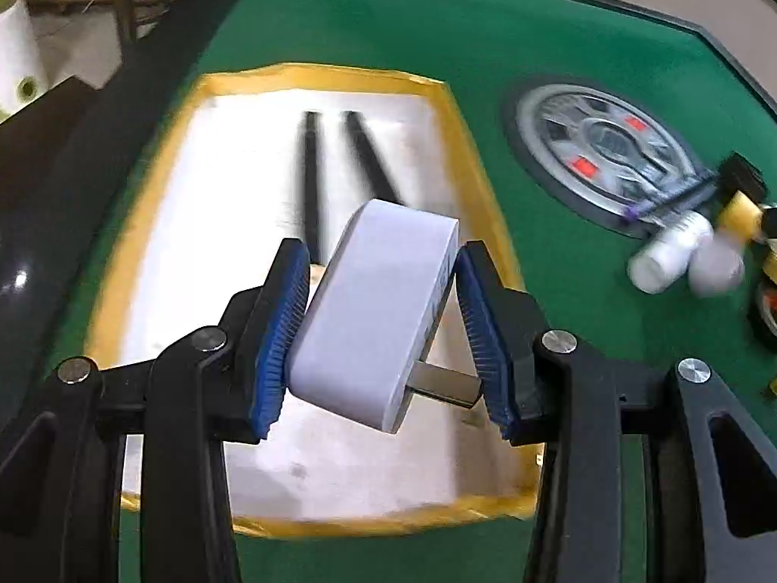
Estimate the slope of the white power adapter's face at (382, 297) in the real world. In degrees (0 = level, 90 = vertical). 13°
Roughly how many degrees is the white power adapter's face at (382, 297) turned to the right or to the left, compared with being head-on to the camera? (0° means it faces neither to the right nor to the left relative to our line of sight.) to the left by 2°
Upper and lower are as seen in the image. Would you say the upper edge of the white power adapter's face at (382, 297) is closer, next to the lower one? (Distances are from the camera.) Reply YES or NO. NO
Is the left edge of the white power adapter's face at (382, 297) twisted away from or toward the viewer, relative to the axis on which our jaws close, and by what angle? away from the viewer by 2°
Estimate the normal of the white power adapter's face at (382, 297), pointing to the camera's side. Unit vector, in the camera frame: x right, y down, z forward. (-0.02, -0.41, -0.91)
